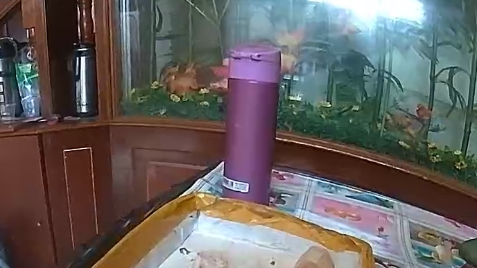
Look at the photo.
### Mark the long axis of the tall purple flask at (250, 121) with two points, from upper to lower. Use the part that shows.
(254, 43) and (244, 201)

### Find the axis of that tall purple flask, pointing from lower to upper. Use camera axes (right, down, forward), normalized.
[0.08, -0.99, -0.14]

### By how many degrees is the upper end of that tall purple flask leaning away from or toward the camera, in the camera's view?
7 degrees toward.

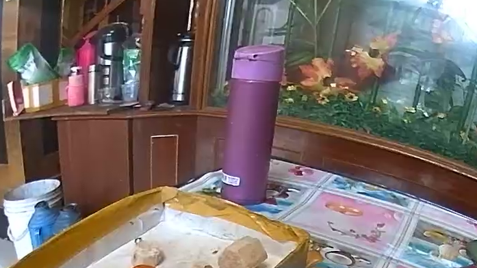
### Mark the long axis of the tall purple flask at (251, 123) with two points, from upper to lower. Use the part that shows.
(261, 43) and (242, 204)

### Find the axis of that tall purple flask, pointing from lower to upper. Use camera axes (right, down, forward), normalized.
[0.08, -0.98, -0.18]

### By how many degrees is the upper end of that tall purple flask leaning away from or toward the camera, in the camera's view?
9 degrees toward.

